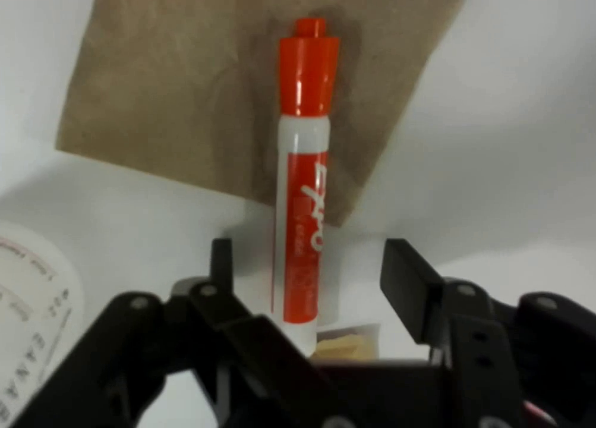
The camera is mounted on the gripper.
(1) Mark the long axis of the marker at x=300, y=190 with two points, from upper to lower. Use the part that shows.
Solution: x=309, y=17 and x=292, y=353
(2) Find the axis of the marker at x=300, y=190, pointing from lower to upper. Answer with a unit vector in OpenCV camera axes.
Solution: [0.05, -0.93, -0.37]
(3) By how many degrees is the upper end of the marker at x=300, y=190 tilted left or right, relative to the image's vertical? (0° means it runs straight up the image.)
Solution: 3 deg right
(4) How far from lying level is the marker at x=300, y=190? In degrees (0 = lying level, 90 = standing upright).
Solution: 1 deg
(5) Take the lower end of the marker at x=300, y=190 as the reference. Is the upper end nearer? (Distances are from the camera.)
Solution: yes
